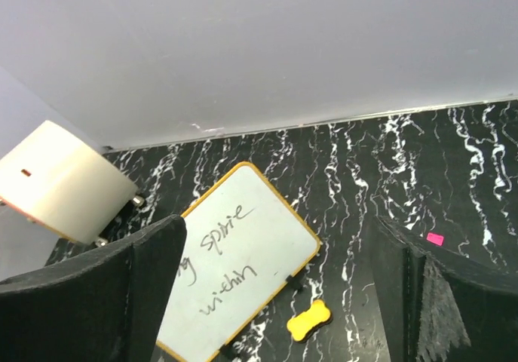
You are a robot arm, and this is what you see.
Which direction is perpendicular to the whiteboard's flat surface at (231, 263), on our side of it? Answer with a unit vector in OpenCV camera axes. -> x=0.25, y=0.14, z=-0.96
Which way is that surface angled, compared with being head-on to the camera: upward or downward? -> downward
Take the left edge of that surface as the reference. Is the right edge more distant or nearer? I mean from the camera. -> more distant
